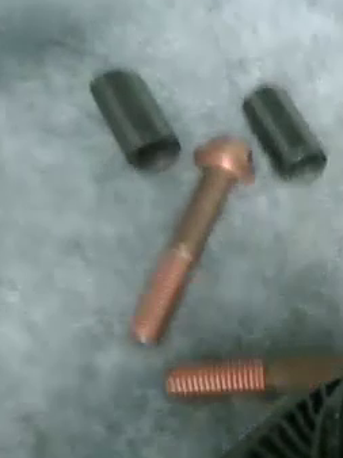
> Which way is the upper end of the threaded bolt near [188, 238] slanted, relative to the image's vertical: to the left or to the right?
Right.
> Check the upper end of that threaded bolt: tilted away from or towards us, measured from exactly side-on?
Away.
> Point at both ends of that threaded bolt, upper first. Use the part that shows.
[236, 138] and [139, 342]
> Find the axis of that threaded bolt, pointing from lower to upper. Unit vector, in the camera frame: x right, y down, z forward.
(0.38, -0.82, 0.43)
